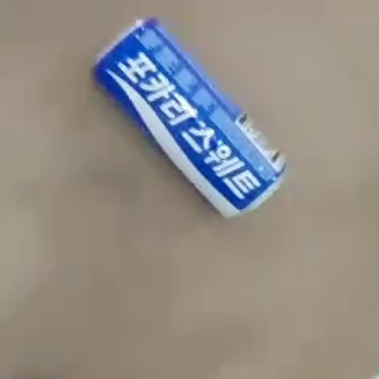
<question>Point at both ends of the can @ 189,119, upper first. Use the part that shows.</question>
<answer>116,38 and 261,202</answer>
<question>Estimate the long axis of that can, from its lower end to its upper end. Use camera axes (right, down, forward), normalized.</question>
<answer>[-0.67, -0.74, -0.11]</answer>
